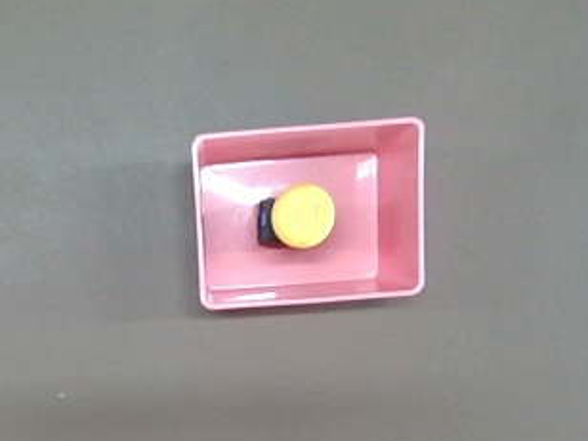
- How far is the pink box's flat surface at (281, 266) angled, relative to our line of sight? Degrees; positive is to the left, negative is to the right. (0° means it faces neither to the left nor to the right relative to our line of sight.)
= -10
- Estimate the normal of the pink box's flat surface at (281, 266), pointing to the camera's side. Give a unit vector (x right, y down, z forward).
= x=0.19, y=-0.05, z=-0.98
